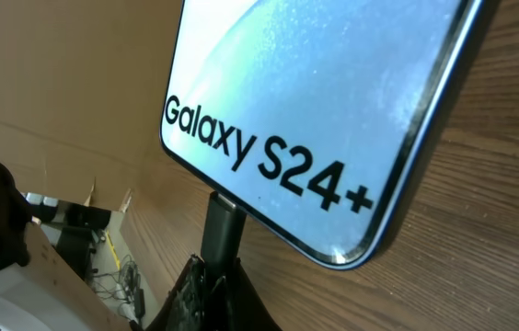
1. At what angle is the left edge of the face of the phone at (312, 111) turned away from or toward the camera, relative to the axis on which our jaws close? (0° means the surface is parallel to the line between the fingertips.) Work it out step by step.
Normal (right, down, forward): (-0.67, -0.05, -0.74)
Line between the fingertips: (0.99, 0.01, 0.12)
Result: Away by 49°
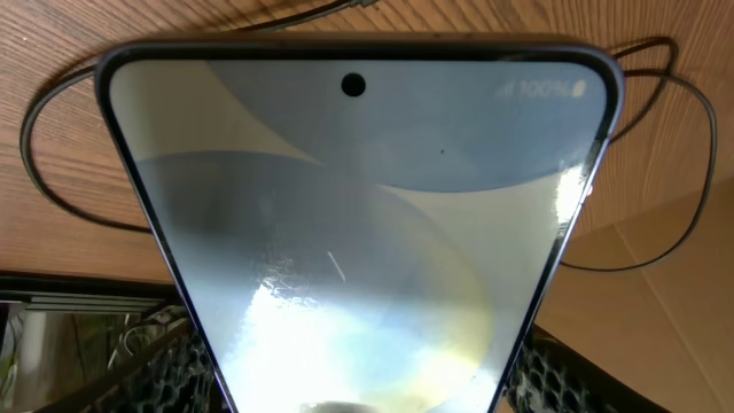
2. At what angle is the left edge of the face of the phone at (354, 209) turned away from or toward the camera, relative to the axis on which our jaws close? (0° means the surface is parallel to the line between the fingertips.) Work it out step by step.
Normal (right, down, forward): (-0.03, 0.52, -0.85)
Line between the fingertips: (1.00, 0.01, 0.00)
Result: Away by 1°
